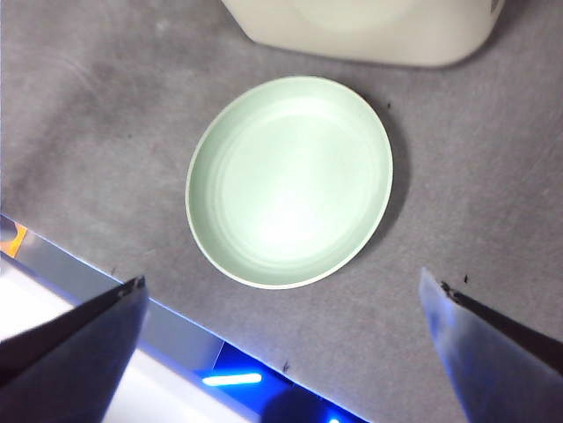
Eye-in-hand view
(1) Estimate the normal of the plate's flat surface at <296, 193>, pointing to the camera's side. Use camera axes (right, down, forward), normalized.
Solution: x=-0.35, y=-0.23, z=-0.91
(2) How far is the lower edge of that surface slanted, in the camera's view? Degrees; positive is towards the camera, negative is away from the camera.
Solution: 16
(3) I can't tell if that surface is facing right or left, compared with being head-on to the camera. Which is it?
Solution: Left.
